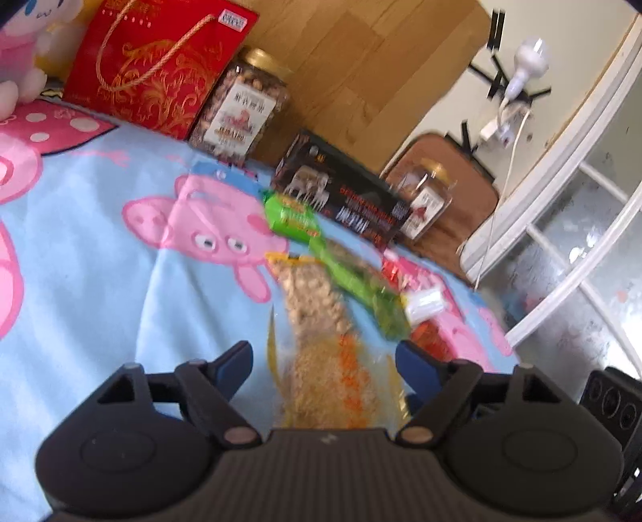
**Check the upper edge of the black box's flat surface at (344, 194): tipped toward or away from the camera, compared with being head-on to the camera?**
toward

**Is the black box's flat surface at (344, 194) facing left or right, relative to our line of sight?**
right

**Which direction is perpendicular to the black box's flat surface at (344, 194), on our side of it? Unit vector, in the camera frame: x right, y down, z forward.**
x=0.10, y=0.54, z=-0.84

